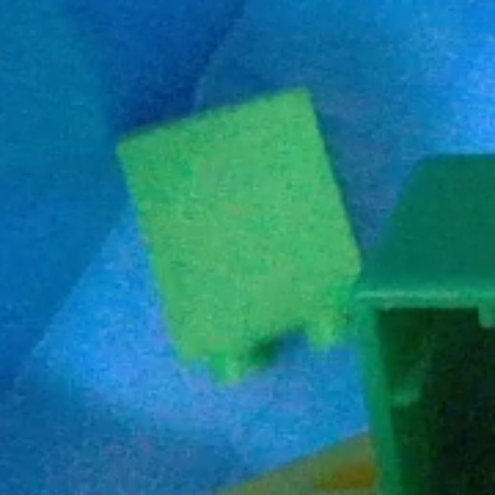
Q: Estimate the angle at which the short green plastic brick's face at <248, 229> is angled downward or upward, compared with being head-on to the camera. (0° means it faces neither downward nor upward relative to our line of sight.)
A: Upward by 5°.
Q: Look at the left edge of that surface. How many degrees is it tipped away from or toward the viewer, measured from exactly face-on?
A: Away from the viewer by 5°.
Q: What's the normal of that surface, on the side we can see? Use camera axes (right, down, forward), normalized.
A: x=-0.08, y=-0.07, z=-0.99
